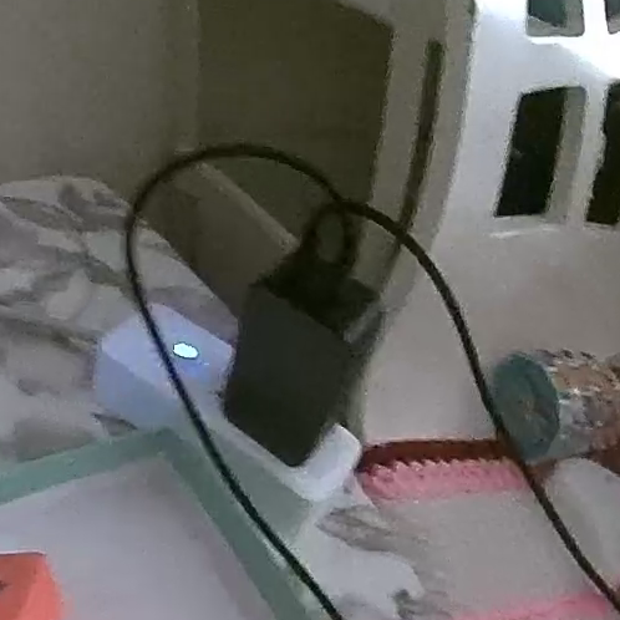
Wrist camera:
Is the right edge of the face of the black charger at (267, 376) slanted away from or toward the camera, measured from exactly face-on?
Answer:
Toward.
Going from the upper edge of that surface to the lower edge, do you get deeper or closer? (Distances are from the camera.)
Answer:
Deeper.
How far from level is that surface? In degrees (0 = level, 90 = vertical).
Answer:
88 degrees.
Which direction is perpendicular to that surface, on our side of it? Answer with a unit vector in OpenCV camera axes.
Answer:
[-0.43, 0.41, -0.81]
